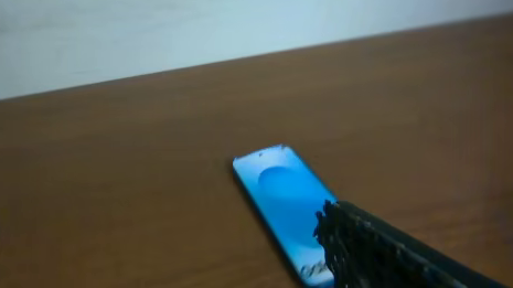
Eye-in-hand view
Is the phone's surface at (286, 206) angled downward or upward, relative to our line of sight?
upward

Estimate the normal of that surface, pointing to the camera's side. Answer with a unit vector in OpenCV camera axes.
x=0.02, y=-0.77, z=-0.64

